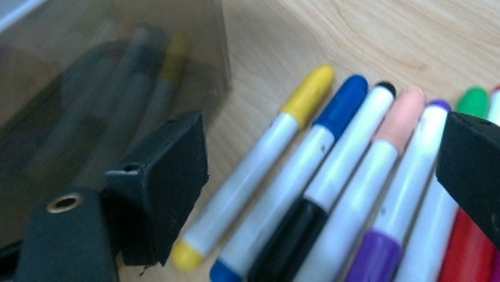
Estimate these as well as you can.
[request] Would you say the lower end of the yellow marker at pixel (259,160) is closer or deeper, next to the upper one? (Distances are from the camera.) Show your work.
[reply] Ends: lower (178,267); upper (330,67)
Axis, upper to lower (right, down, forward): [-0.60, 0.74, -0.30]
Result: closer
